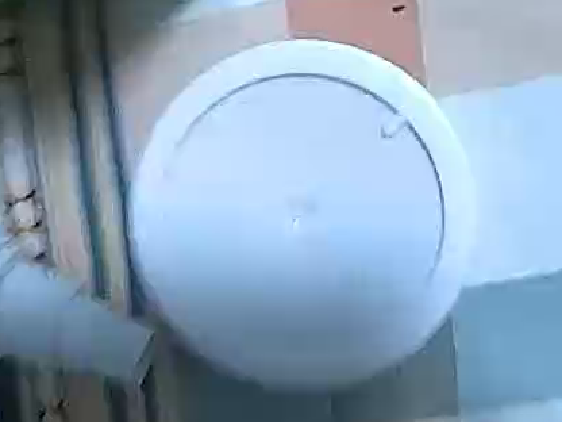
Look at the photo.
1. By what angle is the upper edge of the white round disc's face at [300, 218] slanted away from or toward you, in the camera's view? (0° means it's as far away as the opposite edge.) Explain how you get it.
Normal (right, down, forward): (-0.11, 0.09, -0.99)
Result: toward by 6°
